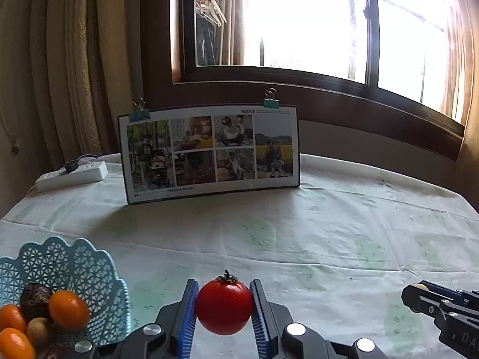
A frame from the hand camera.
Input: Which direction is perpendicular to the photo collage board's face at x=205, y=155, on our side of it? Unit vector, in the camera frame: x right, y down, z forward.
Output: (0.25, 0.13, -0.96)
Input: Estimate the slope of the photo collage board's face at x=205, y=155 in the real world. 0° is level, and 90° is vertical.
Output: 72 degrees
